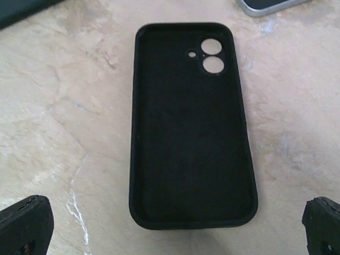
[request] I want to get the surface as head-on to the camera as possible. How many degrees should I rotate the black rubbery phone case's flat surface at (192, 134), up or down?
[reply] turn it 21 deg down
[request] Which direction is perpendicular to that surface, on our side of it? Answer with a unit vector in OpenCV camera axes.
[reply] (0.02, -0.39, -0.92)
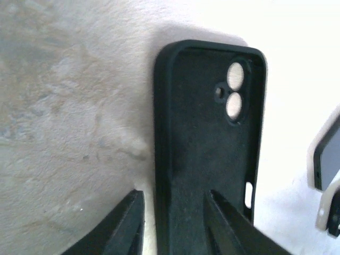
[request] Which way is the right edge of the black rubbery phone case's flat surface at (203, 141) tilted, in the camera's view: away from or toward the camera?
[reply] away
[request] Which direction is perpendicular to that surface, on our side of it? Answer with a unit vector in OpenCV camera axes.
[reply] (0.60, 0.17, -0.78)
